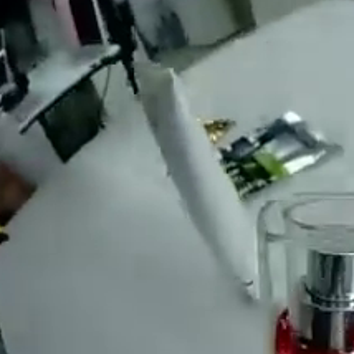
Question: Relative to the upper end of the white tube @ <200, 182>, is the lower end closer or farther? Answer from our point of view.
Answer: farther

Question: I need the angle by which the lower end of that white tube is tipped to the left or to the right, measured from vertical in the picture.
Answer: 26° to the right

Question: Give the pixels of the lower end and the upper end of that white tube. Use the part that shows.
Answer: <259, 292> and <151, 68>

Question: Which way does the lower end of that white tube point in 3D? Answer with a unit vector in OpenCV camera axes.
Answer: [0.41, 0.75, 0.52]

